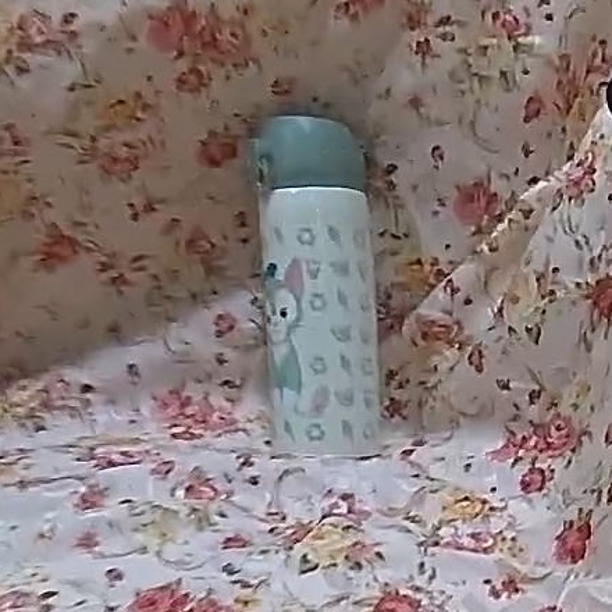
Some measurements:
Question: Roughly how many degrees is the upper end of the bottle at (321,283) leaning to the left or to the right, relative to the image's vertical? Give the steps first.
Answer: Ends: upper (307,115); lower (327,453)
Result: 3° left

